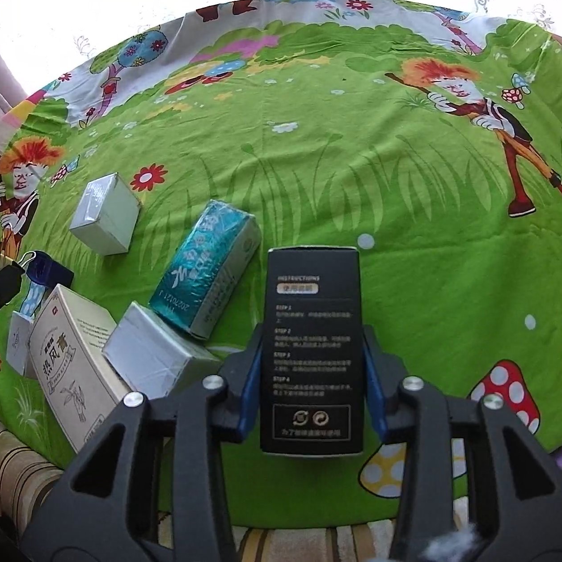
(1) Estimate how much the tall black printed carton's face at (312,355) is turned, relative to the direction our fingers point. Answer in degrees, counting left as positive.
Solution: 1
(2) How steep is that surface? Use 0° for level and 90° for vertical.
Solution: 3°
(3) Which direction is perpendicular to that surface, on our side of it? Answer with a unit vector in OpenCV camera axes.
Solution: x=-0.12, y=-0.33, z=-0.93
